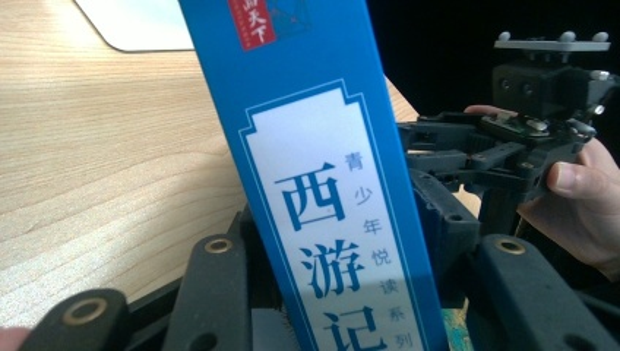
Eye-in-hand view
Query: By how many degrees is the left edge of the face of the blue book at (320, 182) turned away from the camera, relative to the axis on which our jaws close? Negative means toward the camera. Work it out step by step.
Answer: Normal (right, down, forward): x=-0.11, y=0.25, z=-0.96
Line between the fingertips: x=1.00, y=0.00, z=0.00
Result: 6
